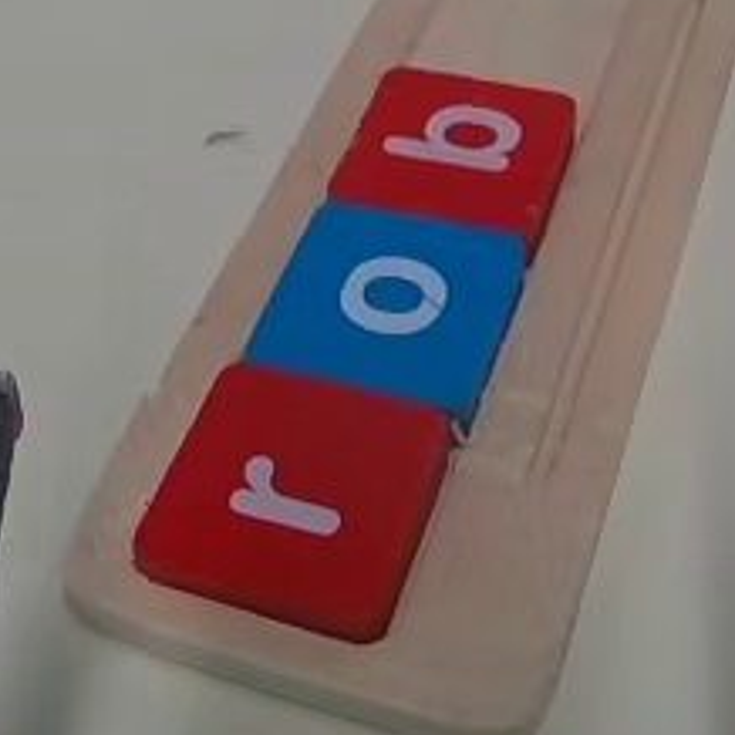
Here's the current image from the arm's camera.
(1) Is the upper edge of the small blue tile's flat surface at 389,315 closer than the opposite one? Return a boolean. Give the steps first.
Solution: Normal (right, down, forward): [-0.02, -0.63, -0.78]
Result: false
